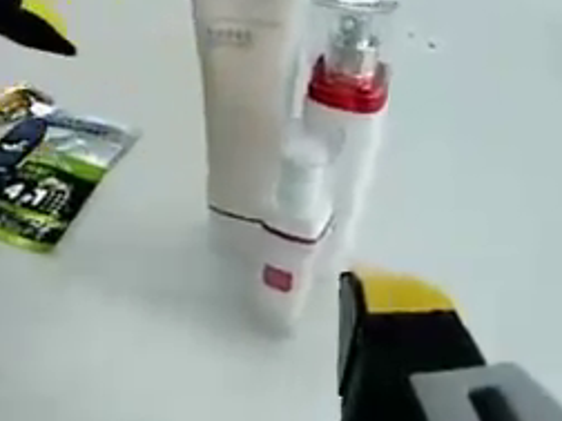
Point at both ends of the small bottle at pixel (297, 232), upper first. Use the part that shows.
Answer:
(313, 133) and (273, 329)
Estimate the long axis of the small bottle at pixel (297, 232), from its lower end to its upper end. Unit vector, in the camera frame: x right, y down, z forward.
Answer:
(0.11, -0.79, -0.60)
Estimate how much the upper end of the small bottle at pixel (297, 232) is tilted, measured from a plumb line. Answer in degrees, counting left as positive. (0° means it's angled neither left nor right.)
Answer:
0
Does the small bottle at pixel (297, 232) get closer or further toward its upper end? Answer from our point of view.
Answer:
Closer.
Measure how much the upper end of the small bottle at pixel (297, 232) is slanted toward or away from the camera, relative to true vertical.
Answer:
Away from the camera by 8 deg.
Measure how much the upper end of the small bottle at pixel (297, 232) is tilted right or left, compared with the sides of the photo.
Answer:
Right by 12 deg.
